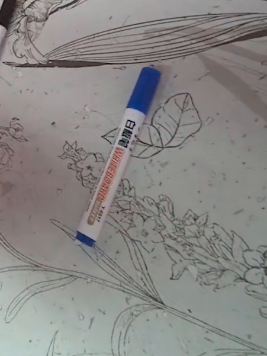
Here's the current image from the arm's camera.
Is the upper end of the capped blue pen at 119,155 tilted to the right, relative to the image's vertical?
yes

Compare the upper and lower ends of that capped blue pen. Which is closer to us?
lower

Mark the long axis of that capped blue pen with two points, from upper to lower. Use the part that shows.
153,67 and 84,243

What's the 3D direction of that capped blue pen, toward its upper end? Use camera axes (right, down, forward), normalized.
(0.38, -0.91, 0.15)

